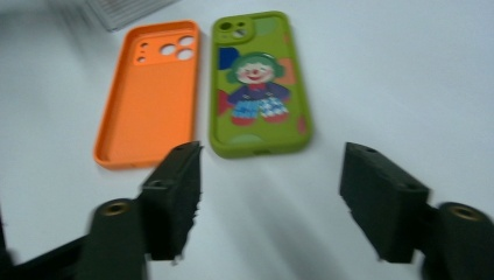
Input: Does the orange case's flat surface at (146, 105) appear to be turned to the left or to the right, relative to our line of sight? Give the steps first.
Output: Normal (right, down, forward): (-0.12, -0.49, -0.86)
Result: to the left
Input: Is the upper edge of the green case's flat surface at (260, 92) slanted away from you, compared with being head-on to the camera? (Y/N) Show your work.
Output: Normal (right, down, forward): (-0.11, -0.50, -0.86)
Result: Y
